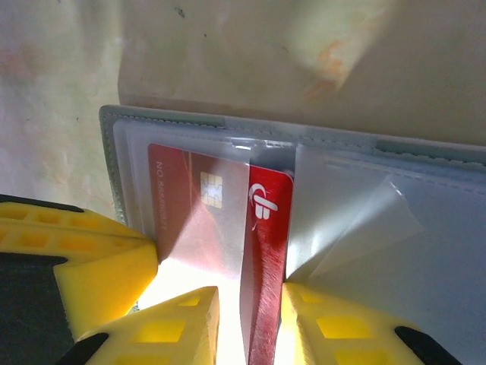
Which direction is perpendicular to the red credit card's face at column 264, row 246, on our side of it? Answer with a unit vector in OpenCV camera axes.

(-0.51, 0.28, -0.81)

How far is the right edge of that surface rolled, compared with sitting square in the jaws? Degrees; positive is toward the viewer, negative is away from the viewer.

30

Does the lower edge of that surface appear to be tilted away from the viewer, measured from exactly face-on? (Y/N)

Y

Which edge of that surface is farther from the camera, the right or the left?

Left.

